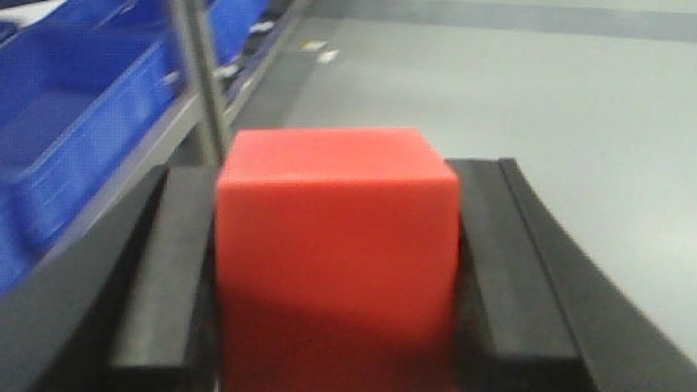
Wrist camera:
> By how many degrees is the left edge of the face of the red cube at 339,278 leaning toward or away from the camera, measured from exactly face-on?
1° toward.
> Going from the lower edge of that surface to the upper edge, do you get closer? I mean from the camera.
Yes.
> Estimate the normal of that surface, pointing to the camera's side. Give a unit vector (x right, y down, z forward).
x=0.03, y=0.45, z=-0.89
